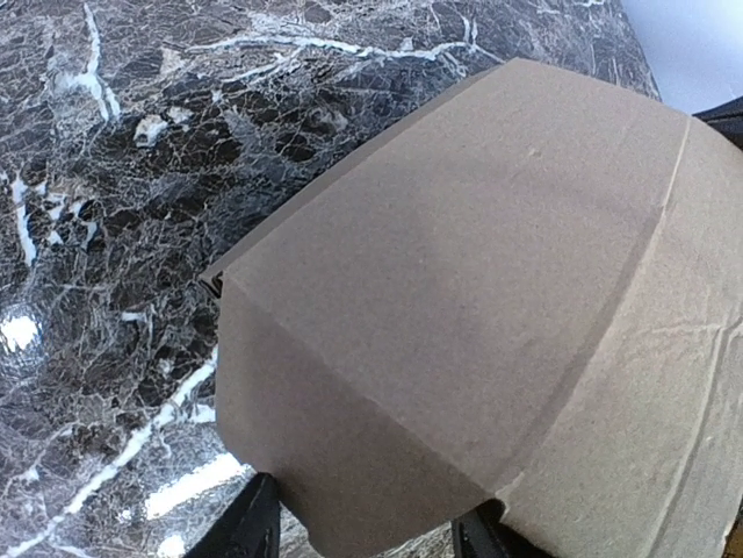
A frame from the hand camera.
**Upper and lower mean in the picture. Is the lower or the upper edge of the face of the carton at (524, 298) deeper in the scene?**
The upper edge.

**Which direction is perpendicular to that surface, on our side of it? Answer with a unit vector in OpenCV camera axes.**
x=-0.11, y=-0.58, z=-0.81

